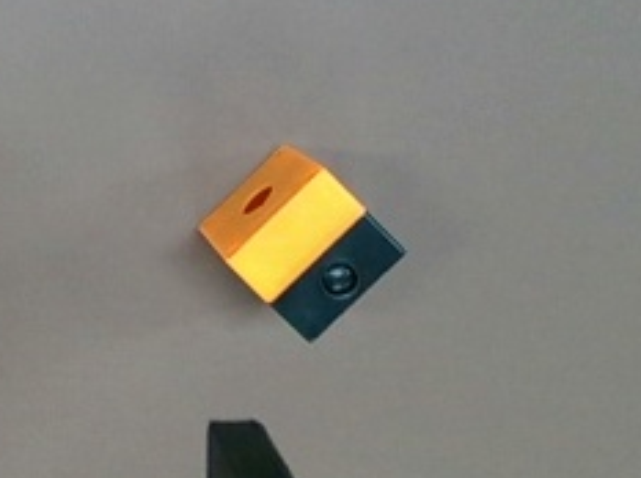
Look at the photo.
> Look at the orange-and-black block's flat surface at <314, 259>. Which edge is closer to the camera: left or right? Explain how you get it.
Normal (right, down, forward): (0.30, 0.26, -0.92)
Result: The left edge
